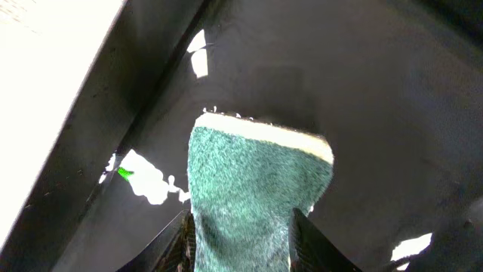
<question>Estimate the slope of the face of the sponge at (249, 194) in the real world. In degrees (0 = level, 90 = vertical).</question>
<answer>3 degrees.</answer>
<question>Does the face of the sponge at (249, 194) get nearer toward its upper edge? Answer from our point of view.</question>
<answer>Yes.</answer>
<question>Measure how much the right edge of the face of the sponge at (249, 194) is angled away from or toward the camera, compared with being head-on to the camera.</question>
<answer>4 degrees toward the camera.</answer>
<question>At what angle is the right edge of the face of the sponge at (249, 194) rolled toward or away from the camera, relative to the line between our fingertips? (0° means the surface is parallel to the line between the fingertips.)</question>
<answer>5 degrees toward the camera.</answer>
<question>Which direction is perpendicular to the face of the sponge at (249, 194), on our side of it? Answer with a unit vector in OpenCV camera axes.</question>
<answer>x=-0.09, y=0.24, z=-0.97</answer>
